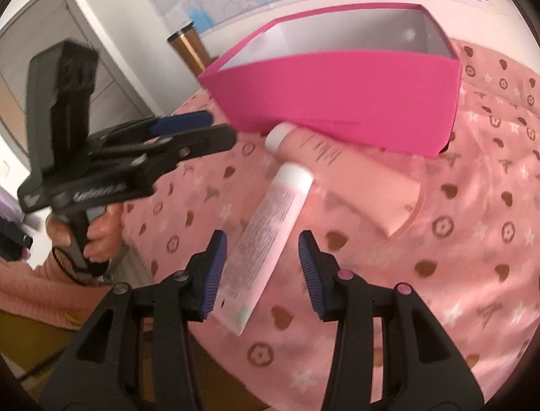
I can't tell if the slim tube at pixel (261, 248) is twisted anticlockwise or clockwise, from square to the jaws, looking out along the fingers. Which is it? Clockwise.
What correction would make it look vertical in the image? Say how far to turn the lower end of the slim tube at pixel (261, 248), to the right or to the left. Turn it right by 26 deg.
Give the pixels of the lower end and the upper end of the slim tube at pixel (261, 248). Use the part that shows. (220, 328) and (299, 165)
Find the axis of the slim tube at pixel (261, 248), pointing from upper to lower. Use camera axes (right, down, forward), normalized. [-0.42, 0.90, -0.13]
